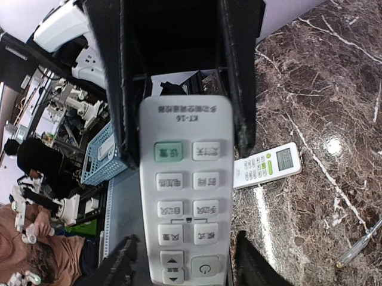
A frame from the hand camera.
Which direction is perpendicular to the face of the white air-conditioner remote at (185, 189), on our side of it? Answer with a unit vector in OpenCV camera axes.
[0.04, 0.07, -1.00]
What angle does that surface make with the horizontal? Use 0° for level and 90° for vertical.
54 deg
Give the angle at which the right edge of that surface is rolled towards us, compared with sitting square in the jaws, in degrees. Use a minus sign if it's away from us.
-1
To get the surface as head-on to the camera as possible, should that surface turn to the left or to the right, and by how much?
turn it 1 deg left
